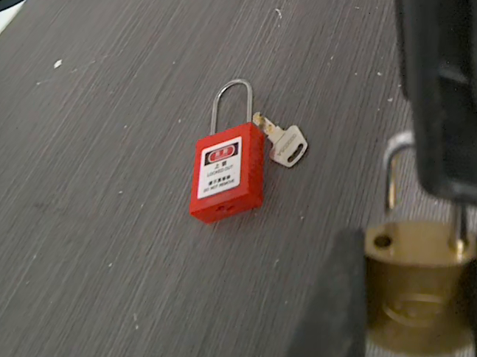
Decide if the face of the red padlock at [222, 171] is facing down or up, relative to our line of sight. Up
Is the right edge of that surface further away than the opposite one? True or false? False
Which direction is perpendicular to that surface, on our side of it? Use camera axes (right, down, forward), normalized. x=-0.50, y=-0.38, z=-0.78
